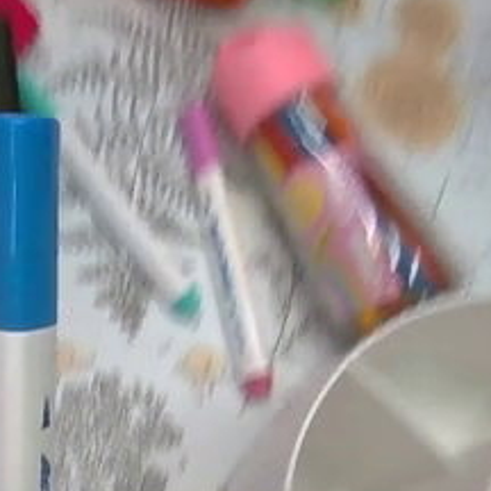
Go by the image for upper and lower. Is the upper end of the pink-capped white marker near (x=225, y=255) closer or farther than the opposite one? Farther.
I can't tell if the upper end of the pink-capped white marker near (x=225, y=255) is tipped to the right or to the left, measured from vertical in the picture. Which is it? To the left.
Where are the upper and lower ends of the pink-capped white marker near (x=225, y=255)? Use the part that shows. (x=192, y=103) and (x=256, y=400)
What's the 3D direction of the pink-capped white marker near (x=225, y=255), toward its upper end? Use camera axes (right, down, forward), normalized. [-0.22, -0.91, 0.34]
